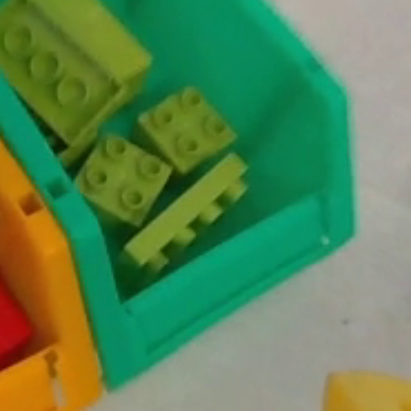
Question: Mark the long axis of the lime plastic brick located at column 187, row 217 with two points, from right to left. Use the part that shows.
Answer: column 247, row 165 and column 127, row 270

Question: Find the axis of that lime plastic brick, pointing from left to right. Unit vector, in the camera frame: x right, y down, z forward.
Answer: (0.64, -0.56, 0.52)

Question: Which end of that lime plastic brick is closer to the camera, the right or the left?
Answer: the left end

